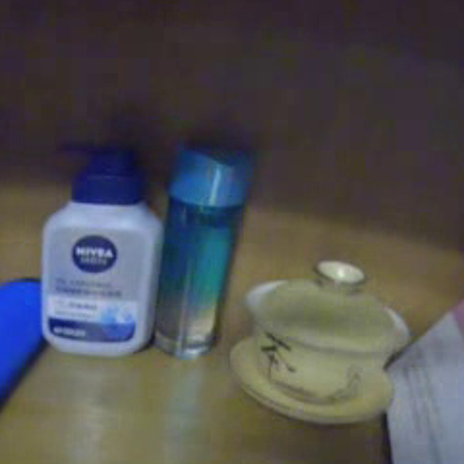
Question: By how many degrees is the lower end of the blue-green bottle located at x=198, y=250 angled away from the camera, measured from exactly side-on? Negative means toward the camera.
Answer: 23

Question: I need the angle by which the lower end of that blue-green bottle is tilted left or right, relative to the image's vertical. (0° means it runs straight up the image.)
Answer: 8° left

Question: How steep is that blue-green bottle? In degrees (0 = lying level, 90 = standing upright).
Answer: 86°

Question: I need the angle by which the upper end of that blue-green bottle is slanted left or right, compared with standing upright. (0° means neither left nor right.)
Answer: 3° left

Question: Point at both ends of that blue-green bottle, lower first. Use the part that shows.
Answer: x=185, y=357 and x=215, y=145

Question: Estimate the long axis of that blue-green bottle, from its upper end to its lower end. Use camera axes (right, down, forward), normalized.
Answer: x=-0.12, y=0.93, z=0.34

